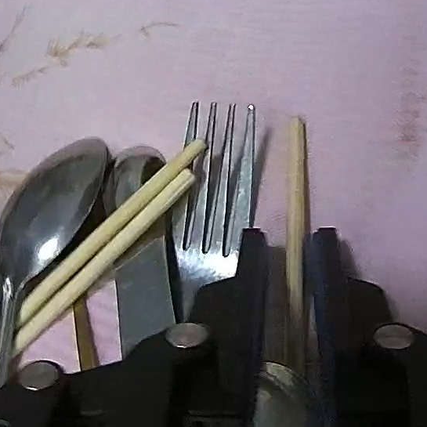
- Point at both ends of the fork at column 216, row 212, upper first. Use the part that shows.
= column 250, row 104 and column 183, row 319
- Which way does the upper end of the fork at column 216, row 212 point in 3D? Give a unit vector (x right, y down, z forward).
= [0.29, -0.93, 0.20]
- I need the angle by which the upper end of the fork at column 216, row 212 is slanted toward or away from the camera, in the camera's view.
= 13 degrees away
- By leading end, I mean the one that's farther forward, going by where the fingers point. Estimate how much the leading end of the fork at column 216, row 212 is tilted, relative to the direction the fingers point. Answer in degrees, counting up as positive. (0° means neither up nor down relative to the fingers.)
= 50
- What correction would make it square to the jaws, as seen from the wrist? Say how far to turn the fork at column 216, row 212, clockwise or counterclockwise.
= turn it 19 degrees counterclockwise
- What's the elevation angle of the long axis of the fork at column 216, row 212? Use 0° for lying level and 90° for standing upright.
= 3 degrees
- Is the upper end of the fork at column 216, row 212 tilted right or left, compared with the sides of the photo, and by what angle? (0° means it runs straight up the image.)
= 17 degrees right
